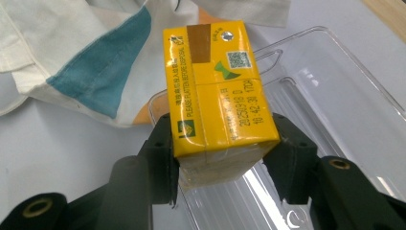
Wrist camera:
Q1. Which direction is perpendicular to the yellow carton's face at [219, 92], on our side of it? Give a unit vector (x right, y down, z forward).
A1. (-0.02, -0.33, -0.94)

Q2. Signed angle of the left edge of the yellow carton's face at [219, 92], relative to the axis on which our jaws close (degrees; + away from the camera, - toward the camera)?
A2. 2

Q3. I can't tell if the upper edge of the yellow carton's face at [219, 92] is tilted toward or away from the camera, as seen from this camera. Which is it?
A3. Away

